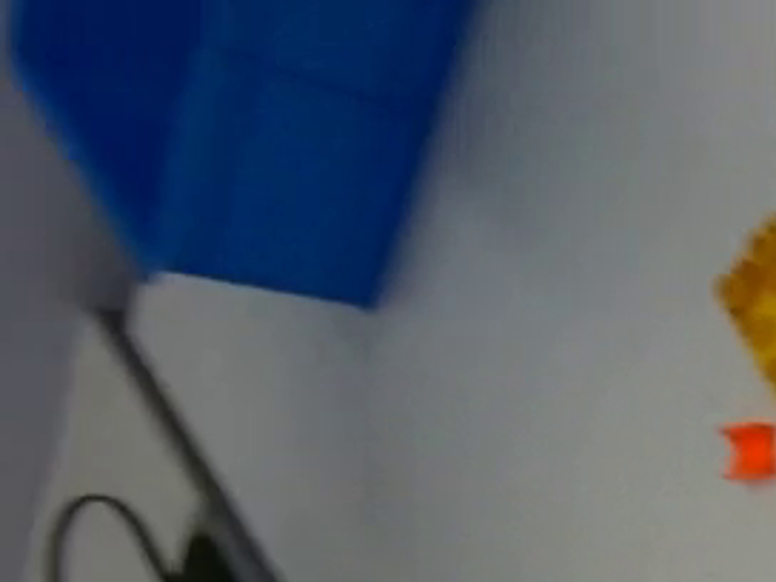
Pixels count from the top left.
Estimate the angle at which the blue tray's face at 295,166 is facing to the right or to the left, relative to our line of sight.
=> to the right by 22 degrees
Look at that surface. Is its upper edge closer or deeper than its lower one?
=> closer
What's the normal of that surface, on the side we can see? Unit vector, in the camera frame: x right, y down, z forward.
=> [0.39, 0.51, -0.77]
